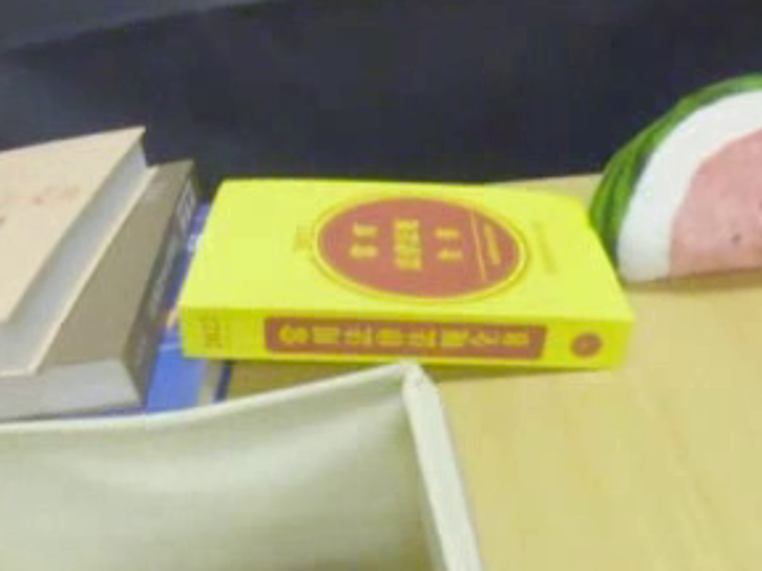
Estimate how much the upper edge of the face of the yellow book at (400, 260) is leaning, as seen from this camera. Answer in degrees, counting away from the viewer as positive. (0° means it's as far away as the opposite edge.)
57
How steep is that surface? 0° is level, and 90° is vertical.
12 degrees
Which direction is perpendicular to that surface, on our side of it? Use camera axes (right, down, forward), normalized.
[0.07, -0.81, -0.58]
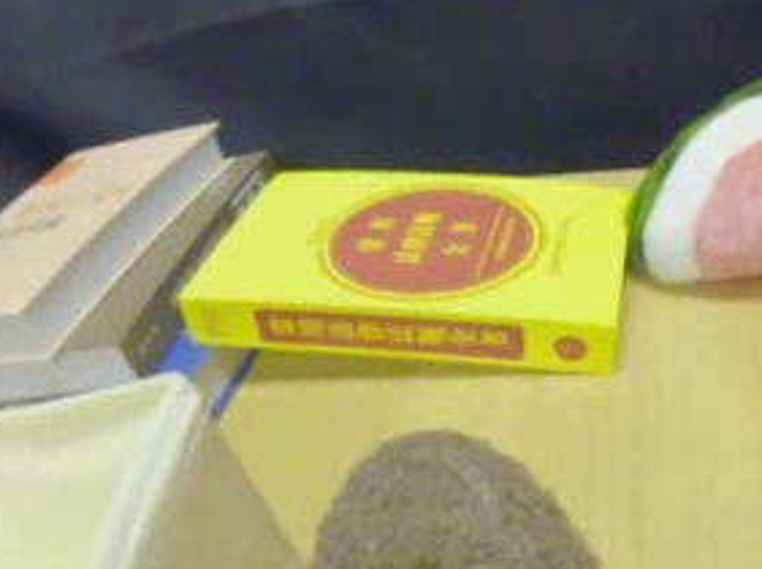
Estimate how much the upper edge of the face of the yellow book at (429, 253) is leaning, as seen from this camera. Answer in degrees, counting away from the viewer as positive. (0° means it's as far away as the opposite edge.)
55
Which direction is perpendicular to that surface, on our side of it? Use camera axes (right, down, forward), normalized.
[-0.09, -0.79, -0.60]
